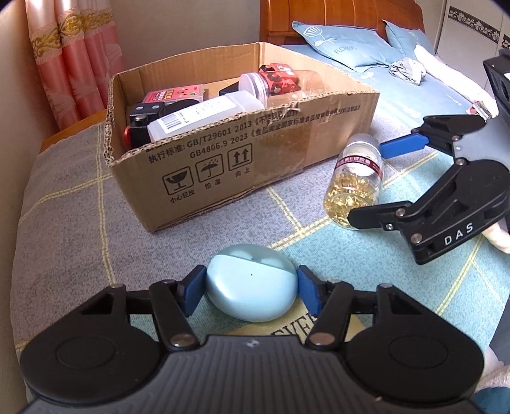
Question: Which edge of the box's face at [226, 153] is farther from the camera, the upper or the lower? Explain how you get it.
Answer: Normal (right, down, forward): [0.50, 0.67, -0.55]
Result: Lower.

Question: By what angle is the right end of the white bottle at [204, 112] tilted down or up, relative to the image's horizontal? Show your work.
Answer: Ends: right [260, 94]; left [149, 134]
Result: Up by 20 deg.

